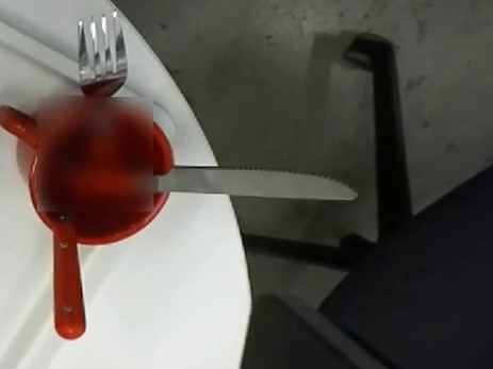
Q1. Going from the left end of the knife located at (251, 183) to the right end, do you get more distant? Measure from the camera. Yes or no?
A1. no

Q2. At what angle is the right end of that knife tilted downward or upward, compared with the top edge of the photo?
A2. 3° down

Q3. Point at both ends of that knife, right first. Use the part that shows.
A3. (358, 188) and (154, 177)

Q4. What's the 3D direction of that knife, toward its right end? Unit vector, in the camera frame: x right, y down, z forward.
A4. (0.92, 0.07, -0.39)

